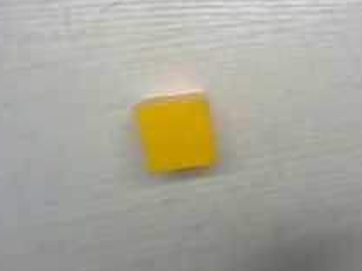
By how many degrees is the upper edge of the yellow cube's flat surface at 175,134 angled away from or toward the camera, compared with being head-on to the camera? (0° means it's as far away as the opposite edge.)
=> toward by 4 deg
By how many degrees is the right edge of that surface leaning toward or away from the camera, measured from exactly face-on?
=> toward by 1 deg
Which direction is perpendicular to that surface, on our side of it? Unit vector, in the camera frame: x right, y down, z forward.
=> (-0.01, 0.07, -1.00)
